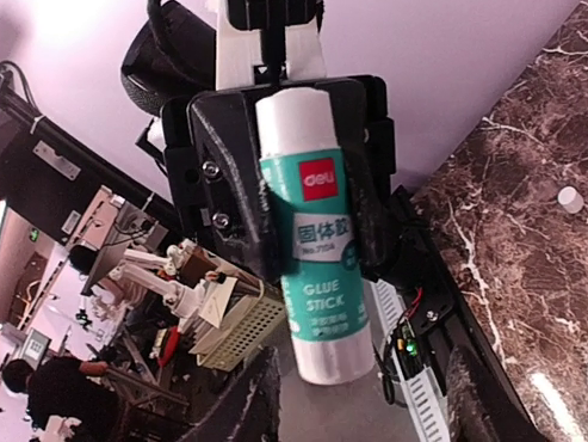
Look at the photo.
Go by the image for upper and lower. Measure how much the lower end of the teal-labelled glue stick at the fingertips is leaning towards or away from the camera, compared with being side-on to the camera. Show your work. Ends: lower x=339, y=384; upper x=295, y=87
Axis, upper to lower (right, down, forward): (0.14, 0.98, 0.12)
Result: away from the camera by 11 degrees
